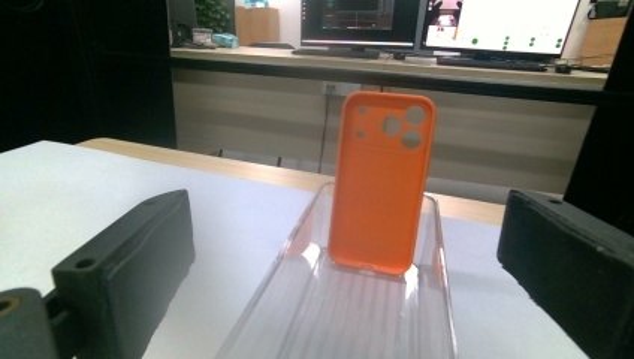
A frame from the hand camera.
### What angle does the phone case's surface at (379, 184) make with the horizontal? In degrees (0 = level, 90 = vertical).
73 deg

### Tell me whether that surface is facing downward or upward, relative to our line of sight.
down

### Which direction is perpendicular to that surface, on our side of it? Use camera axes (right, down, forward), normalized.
x=-0.26, y=0.14, z=-0.96

